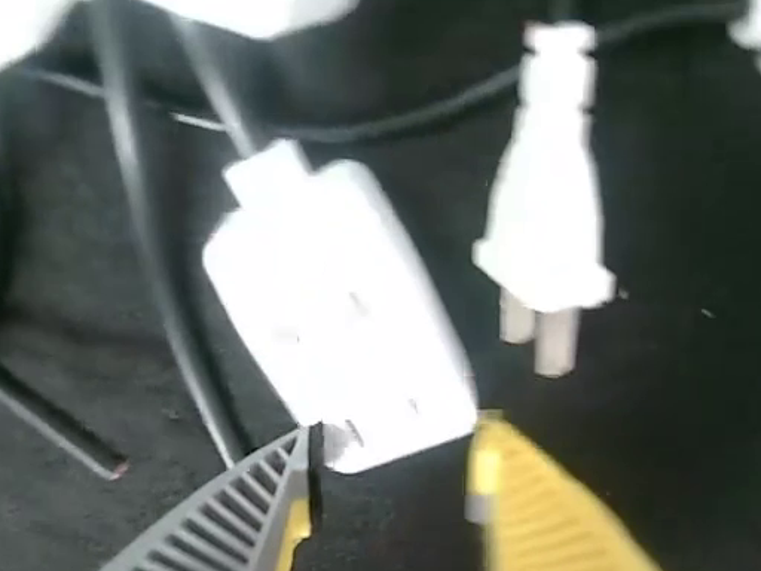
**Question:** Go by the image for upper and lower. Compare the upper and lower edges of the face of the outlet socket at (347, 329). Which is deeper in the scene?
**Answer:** the lower edge

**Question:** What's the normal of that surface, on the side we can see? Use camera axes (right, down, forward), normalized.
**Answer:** [-0.02, 0.34, -0.94]

